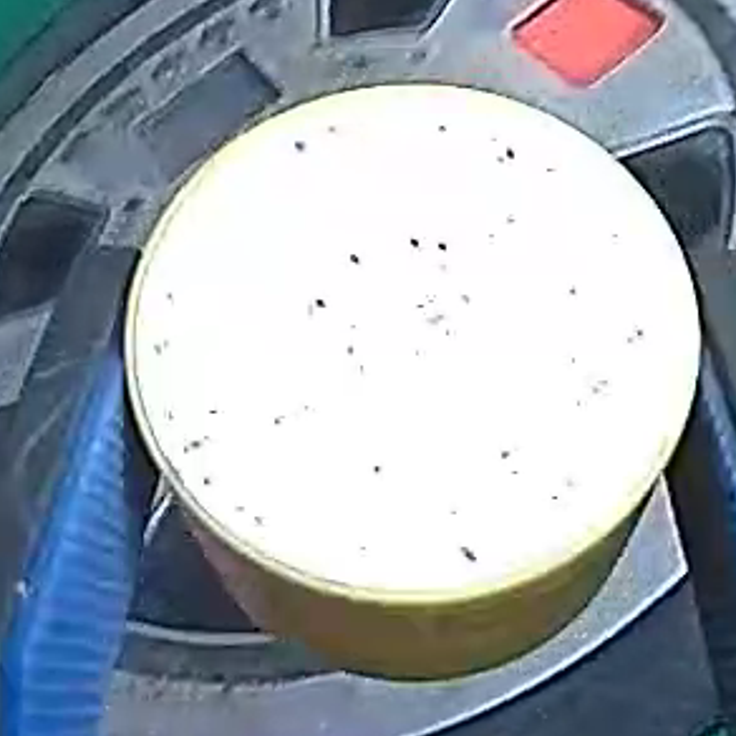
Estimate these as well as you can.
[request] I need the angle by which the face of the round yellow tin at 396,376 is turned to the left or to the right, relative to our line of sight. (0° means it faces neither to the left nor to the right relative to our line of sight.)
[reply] 0 degrees.
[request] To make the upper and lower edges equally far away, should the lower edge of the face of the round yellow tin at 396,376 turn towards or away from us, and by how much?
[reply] Turn it 26 degrees away from us.
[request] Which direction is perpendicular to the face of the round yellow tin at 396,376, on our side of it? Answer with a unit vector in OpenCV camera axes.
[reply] (-0.01, -0.44, -0.90)
